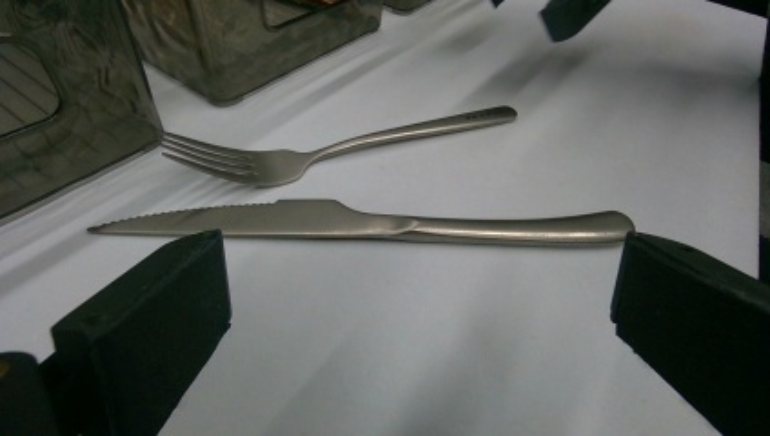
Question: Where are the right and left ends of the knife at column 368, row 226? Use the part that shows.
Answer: column 632, row 236 and column 88, row 215

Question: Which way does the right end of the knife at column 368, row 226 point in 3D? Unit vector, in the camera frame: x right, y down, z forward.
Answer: [0.99, 0.04, 0.10]

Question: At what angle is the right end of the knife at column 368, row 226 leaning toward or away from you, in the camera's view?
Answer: Away by 5°

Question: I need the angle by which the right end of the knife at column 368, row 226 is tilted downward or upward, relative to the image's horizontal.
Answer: Down by 2°

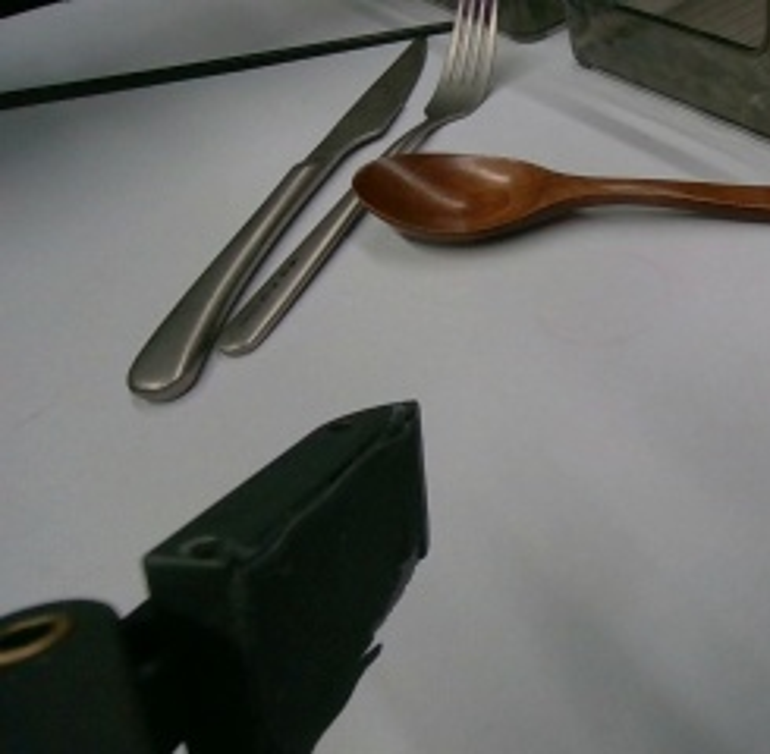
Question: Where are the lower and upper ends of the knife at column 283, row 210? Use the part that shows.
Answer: column 128, row 389 and column 427, row 46

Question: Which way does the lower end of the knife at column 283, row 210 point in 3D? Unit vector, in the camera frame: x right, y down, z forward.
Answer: [-0.39, 0.75, -0.53]

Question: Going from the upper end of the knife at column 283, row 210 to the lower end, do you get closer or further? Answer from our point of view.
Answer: Closer

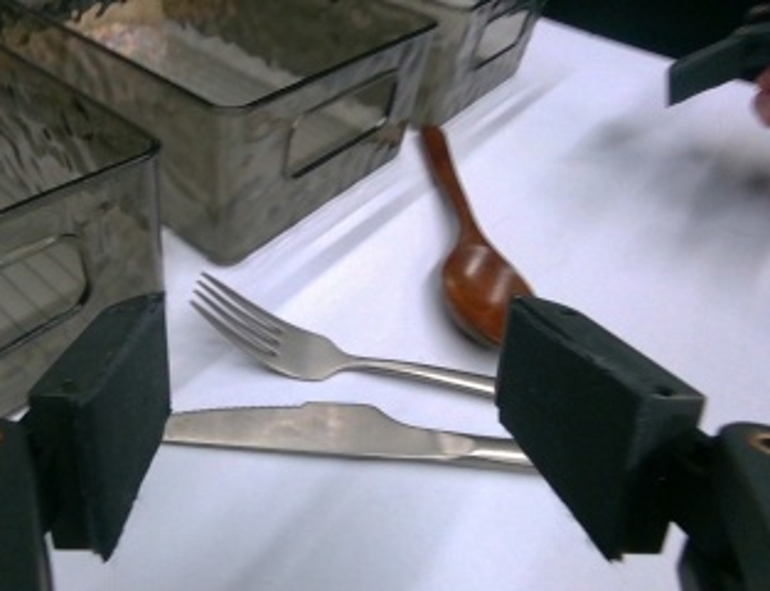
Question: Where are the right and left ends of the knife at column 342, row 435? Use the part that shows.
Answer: column 532, row 452 and column 166, row 419

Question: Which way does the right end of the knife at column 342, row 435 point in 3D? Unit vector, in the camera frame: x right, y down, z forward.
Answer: [0.98, 0.09, 0.18]

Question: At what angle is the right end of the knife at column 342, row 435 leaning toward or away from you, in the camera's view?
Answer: Away by 8°

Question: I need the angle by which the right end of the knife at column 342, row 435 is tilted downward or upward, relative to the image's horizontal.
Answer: Down by 5°

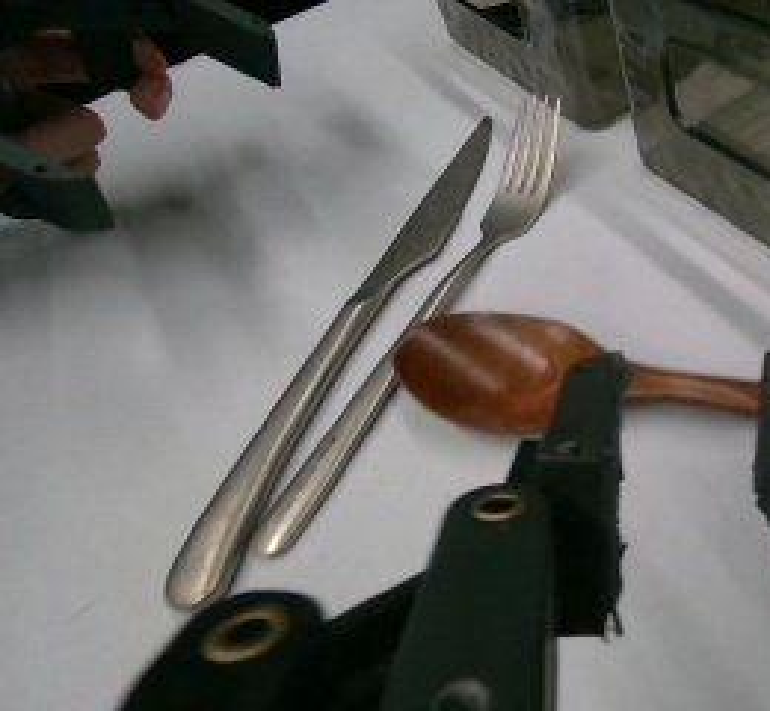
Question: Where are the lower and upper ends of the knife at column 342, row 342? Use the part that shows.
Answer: column 164, row 600 and column 494, row 125

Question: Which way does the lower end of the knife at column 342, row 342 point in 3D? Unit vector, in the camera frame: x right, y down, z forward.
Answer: [-0.47, 0.78, -0.42]

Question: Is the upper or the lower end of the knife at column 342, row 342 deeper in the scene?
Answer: Upper

